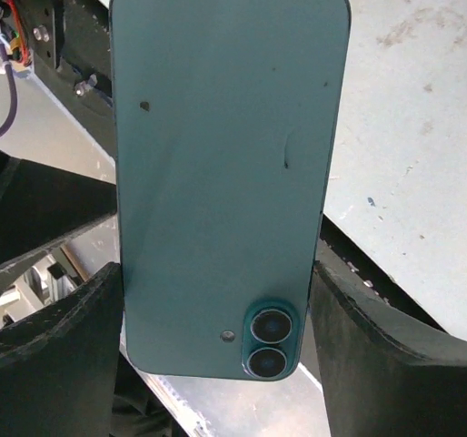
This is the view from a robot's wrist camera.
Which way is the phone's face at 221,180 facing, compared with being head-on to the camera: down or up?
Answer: Down
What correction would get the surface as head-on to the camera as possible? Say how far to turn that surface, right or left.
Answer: Turn it 2 degrees right
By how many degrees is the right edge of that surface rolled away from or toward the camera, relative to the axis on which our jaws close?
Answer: 1 degree toward
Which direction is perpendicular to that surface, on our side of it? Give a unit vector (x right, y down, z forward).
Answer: [0.00, 0.37, -0.93]
